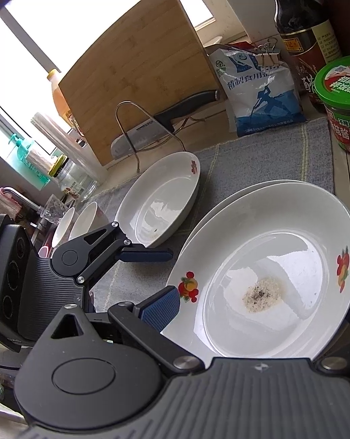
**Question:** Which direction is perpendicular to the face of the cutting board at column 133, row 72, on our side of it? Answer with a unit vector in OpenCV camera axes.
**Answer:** (-0.42, 0.63, -0.66)

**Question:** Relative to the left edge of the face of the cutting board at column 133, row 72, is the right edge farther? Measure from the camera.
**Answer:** no

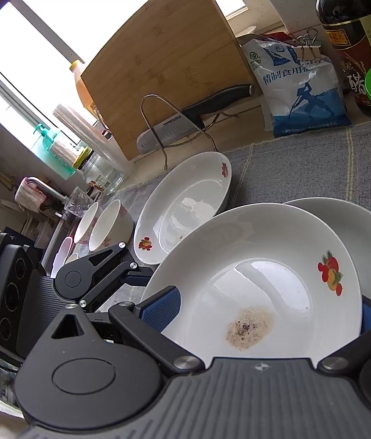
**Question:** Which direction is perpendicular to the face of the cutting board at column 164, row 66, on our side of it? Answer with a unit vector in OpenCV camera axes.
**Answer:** (-0.49, 0.64, -0.59)

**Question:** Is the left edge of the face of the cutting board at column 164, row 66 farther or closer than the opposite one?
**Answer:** farther

